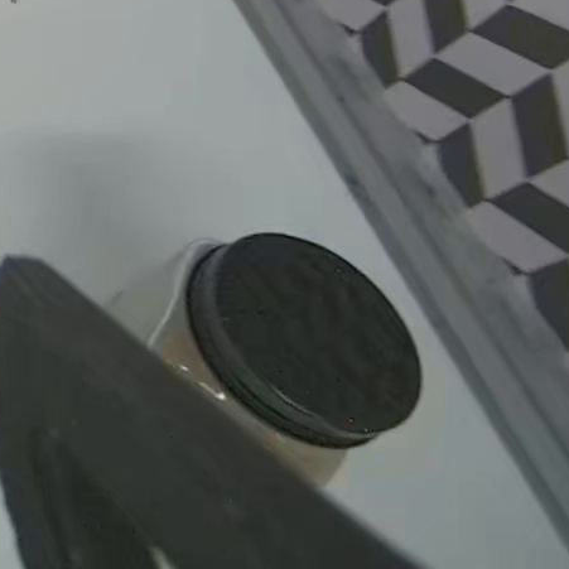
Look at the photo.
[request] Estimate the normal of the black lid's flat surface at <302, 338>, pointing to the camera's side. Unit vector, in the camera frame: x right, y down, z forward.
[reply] [0.42, -0.42, -0.81]
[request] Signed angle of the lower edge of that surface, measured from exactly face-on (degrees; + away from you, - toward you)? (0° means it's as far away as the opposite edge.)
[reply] -25
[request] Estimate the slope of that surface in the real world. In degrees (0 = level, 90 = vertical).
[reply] 4 degrees
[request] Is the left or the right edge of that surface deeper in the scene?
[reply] Right
